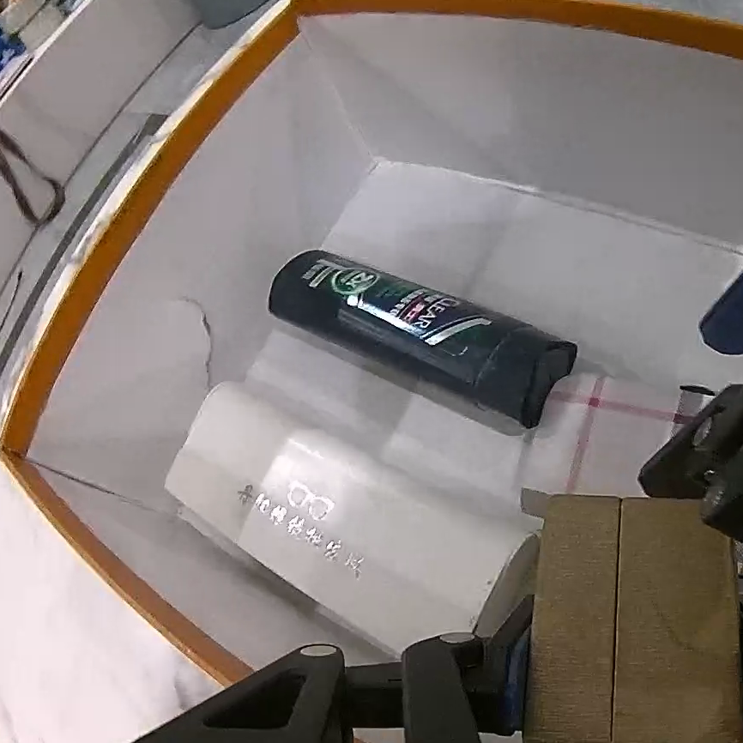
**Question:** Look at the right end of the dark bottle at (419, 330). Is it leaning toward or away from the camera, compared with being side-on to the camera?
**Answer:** toward

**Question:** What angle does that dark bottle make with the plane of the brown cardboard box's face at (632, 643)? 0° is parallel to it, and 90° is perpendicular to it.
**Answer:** 7 degrees

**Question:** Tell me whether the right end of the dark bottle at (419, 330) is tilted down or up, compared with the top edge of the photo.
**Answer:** down

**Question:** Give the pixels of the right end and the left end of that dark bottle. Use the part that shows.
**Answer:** (563, 390) and (276, 272)

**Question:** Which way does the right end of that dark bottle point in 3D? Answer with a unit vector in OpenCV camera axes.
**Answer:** x=0.77, y=0.35, z=-0.53

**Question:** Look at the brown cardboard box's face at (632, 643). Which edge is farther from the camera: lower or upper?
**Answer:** upper

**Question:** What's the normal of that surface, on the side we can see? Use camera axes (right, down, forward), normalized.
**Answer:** x=-0.31, y=-0.67, z=-0.68

